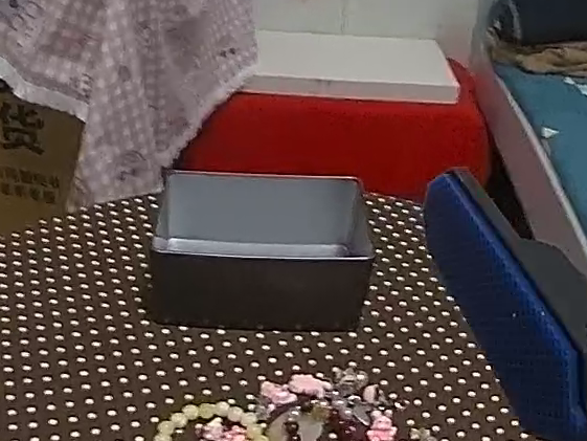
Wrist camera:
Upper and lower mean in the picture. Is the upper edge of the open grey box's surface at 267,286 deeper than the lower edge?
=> nope
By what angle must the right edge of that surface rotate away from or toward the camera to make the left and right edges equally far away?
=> 0°
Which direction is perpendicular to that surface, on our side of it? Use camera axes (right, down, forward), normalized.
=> (0.05, 0.61, -0.79)
